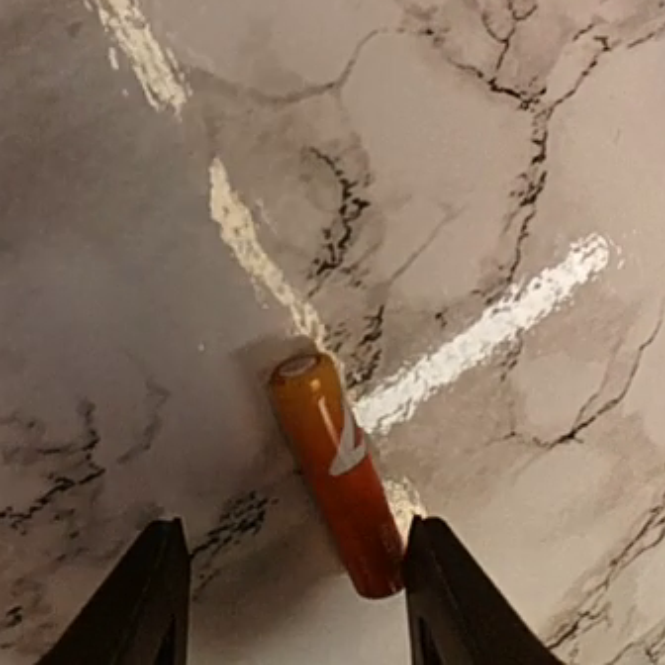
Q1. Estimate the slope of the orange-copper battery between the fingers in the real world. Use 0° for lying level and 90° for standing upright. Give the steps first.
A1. Ends: lower x=388, y=595; upper x=291, y=350
Axis, upper to lower (right, down, forward): (0.33, 0.90, 0.30)
Up: (0.26, 0.22, -0.94)
Result: 1°.

